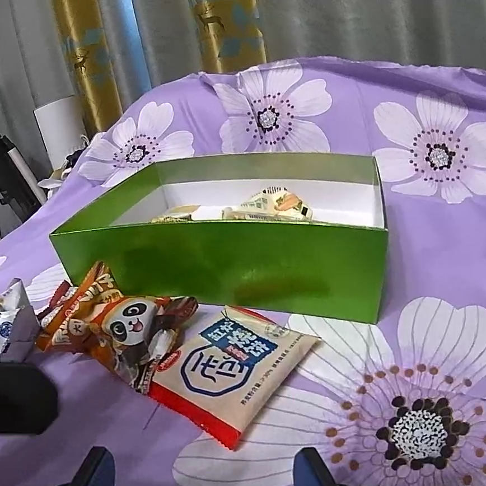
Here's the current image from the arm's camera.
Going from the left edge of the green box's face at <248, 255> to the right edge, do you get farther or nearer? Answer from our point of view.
Nearer
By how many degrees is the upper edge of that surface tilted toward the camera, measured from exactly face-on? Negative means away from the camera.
31
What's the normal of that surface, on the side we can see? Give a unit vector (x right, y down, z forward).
(-0.29, 0.47, -0.83)
